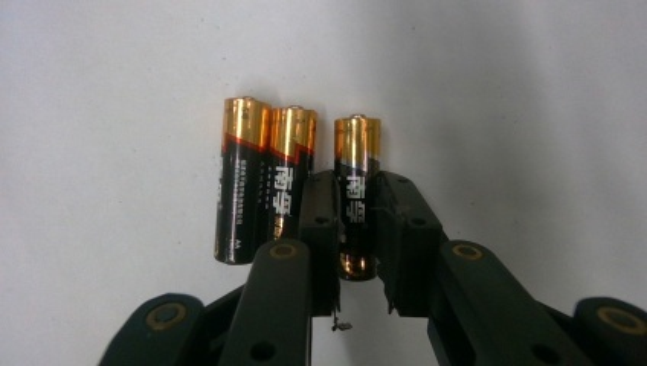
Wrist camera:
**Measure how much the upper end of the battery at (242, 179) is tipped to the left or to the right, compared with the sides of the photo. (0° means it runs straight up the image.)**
4° right.

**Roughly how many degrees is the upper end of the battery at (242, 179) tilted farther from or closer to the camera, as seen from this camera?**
6° closer.

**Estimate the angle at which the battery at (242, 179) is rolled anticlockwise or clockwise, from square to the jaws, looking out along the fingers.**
5° clockwise.

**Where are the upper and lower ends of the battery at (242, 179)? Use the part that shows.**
(248, 96) and (236, 263)

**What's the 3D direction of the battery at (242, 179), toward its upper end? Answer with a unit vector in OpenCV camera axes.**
[0.09, -0.99, -0.08]

